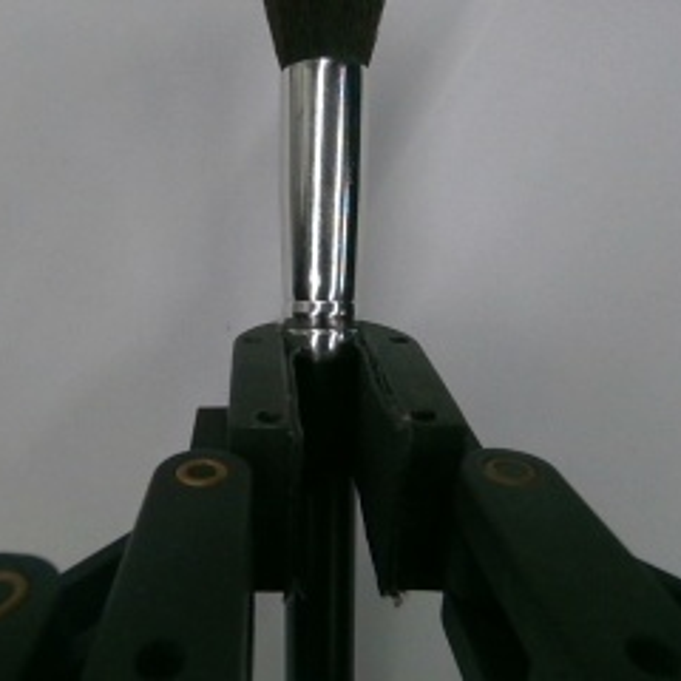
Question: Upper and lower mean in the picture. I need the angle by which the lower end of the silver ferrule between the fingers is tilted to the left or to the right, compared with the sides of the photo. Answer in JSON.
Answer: {"direction": "left", "degrees": 1}

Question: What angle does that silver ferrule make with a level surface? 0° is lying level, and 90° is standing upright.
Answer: 14°

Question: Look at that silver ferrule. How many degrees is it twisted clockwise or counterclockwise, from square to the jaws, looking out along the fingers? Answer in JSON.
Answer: {"direction": "CW", "degrees": 1}

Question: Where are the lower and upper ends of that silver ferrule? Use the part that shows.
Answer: 318,330 and 324,58

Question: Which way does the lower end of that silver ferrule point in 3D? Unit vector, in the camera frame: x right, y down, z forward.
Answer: x=-0.03, y=0.99, z=0.13

